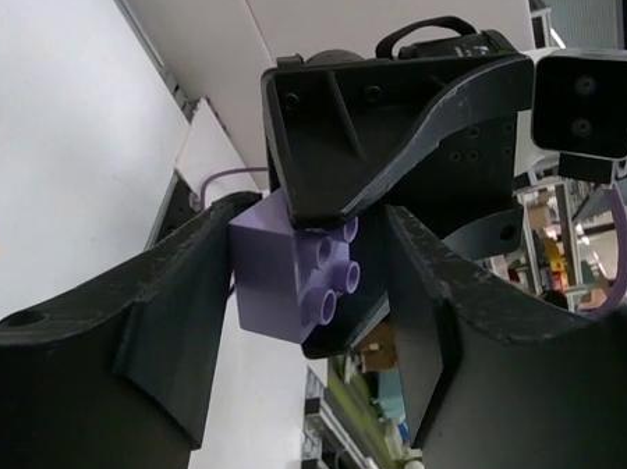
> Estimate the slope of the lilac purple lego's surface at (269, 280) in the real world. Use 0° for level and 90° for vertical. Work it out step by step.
Normal (right, down, forward): [-0.45, 0.37, -0.81]
Up: [0.93, -0.23, -0.28]
Result: 74°
